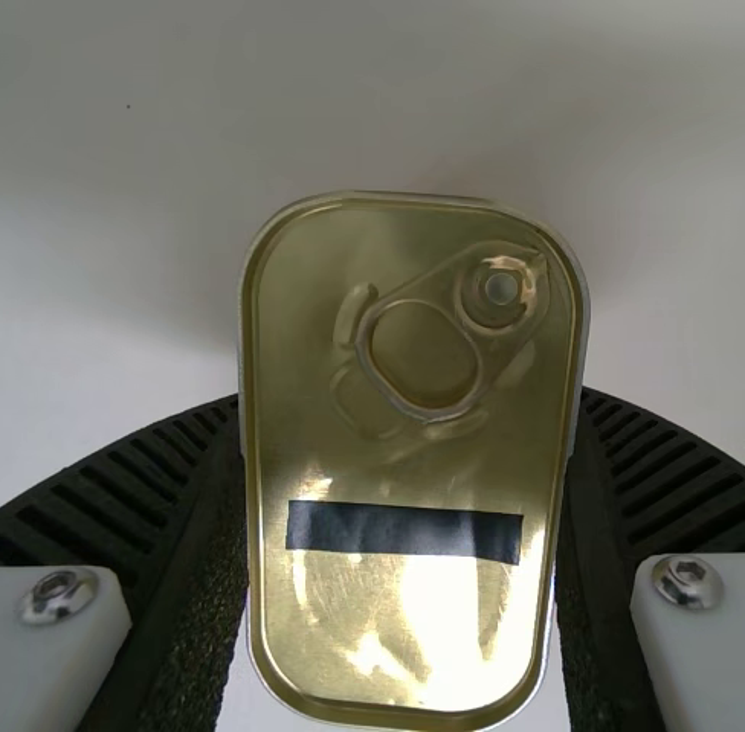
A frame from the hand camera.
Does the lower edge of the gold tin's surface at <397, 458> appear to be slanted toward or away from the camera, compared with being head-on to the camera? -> away from the camera
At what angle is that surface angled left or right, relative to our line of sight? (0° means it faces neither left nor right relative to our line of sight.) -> 5° left
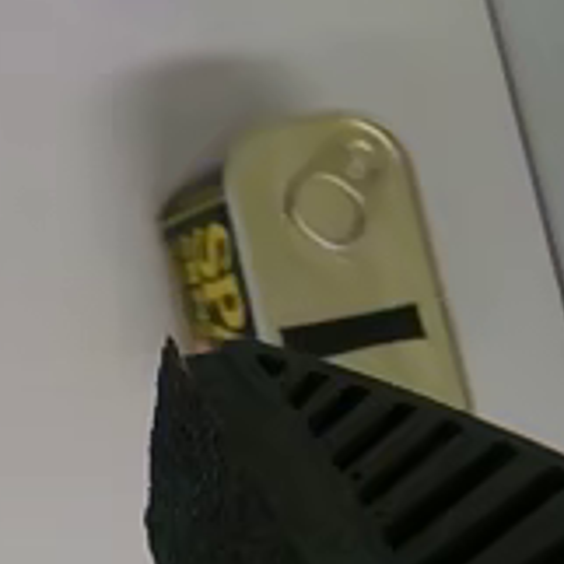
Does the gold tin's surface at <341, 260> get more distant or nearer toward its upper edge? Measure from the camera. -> more distant
